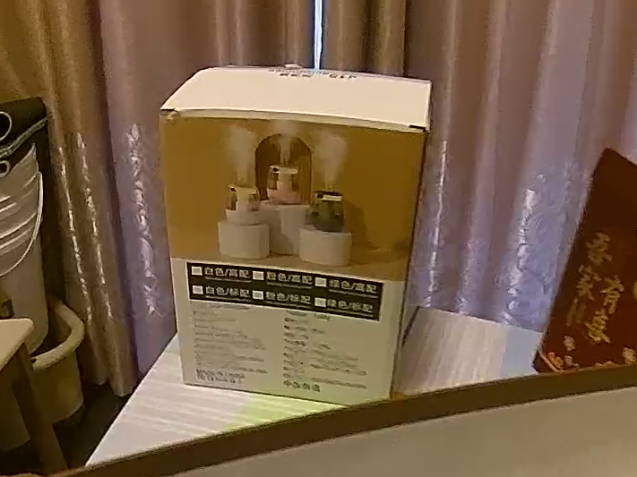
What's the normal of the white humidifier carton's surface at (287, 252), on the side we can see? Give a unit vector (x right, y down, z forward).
[-0.17, 0.42, -0.89]
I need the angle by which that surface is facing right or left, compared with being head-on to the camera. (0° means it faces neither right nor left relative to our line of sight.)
Left by 13°
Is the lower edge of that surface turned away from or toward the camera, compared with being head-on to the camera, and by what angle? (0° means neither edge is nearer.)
Away from the camera by 27°
